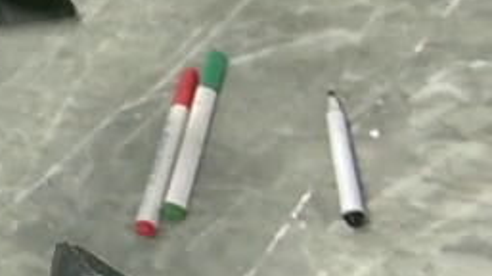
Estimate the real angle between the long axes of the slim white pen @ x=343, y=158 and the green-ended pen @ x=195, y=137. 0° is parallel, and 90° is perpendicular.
18°.
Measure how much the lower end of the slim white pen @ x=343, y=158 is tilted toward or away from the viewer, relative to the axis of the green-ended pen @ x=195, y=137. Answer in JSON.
{"direction": "toward", "degrees": 8}
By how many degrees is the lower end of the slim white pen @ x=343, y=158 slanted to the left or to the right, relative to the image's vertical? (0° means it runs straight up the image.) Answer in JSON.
{"direction": "right", "degrees": 10}
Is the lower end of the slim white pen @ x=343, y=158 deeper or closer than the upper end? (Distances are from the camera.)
Closer.
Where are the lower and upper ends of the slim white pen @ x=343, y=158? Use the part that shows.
x=356, y=227 and x=331, y=91
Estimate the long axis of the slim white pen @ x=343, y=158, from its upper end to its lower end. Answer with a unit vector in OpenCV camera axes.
(0.07, 0.77, -0.63)
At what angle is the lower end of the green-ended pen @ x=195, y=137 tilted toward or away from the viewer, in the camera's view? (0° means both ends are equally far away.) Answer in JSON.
{"direction": "toward", "degrees": 29}
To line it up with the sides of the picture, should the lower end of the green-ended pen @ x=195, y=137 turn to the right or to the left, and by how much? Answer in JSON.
{"turn": "right", "degrees": 16}
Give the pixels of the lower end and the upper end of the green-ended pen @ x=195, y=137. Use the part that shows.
x=171, y=221 and x=219, y=50
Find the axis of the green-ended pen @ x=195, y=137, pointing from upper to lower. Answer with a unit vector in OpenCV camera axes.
(-0.19, 0.85, -0.49)
